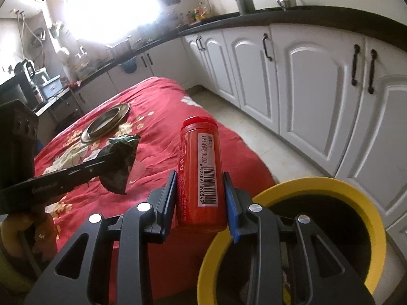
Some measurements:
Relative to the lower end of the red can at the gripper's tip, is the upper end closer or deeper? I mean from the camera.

Deeper

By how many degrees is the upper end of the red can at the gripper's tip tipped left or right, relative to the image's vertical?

2° left

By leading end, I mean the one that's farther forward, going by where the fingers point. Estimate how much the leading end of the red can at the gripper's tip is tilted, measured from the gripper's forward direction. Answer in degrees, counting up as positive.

37

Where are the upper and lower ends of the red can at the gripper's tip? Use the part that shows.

(x=198, y=116) and (x=202, y=232)

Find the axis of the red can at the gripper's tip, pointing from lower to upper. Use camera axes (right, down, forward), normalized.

[-0.04, -0.85, 0.53]

